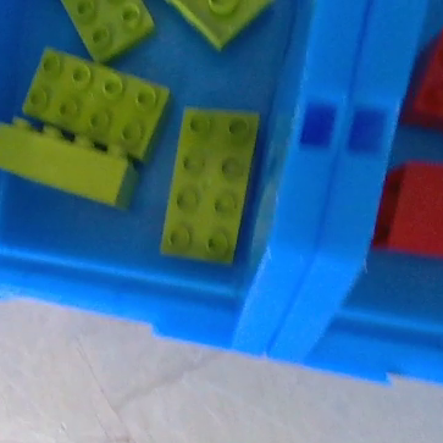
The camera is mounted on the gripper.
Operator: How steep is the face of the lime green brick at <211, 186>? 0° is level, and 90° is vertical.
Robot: 5 deg.
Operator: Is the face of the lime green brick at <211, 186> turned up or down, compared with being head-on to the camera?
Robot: Up.
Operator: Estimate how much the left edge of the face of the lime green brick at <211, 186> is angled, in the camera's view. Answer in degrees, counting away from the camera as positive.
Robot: 6
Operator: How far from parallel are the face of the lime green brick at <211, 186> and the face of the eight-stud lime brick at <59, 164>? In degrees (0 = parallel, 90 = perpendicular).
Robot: 6 deg.
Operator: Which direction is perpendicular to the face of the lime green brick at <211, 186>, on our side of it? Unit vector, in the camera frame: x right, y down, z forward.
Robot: [-0.08, -0.12, -0.99]
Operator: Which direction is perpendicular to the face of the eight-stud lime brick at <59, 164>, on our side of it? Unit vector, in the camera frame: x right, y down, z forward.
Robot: [0.00, -0.06, -1.00]
